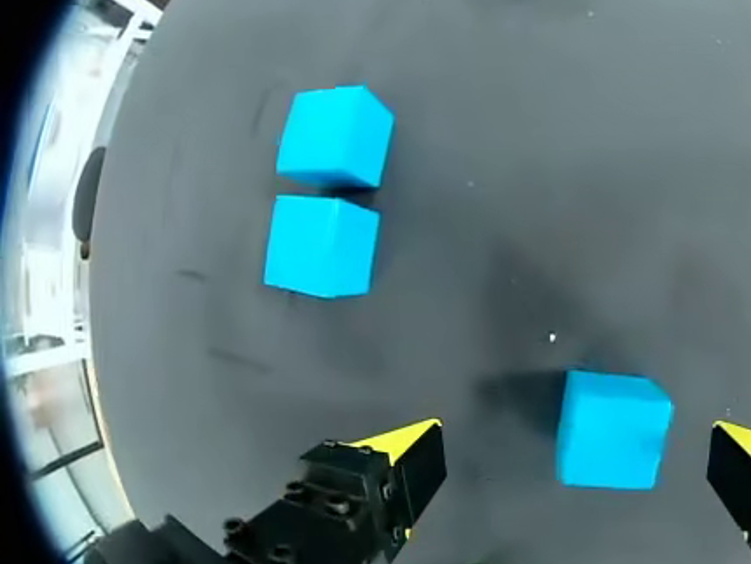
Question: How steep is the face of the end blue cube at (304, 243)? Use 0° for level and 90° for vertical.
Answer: 1°.

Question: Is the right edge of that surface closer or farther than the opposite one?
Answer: Closer.

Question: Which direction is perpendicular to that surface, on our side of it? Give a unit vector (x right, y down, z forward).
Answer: (-0.44, 0.01, -0.90)

